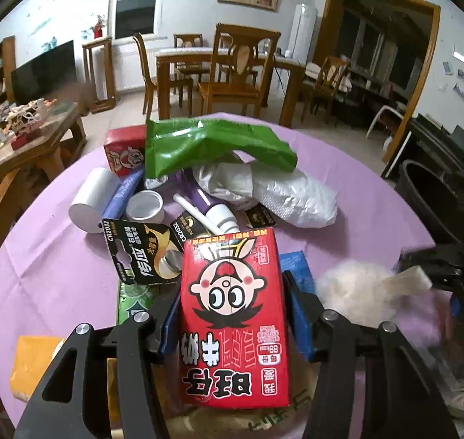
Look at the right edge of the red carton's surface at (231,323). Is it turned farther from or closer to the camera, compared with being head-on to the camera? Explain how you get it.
Normal (right, down, forward): [-0.25, -0.57, -0.79]
Result: closer
